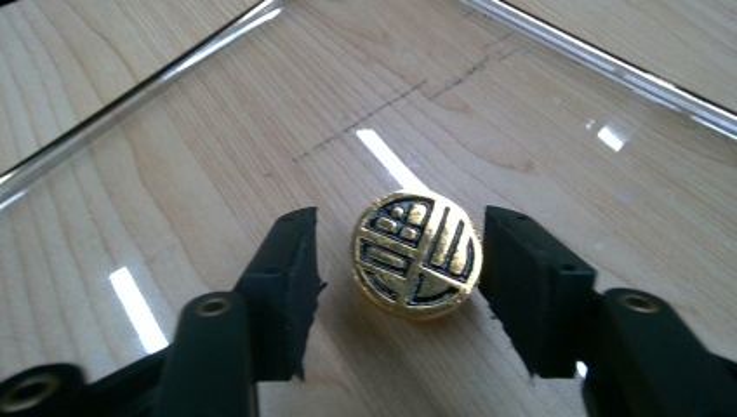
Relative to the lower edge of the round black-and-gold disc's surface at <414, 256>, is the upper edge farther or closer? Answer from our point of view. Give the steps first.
Normal (right, down, forward): x=-0.02, y=-0.36, z=-0.93
Result: Farther.

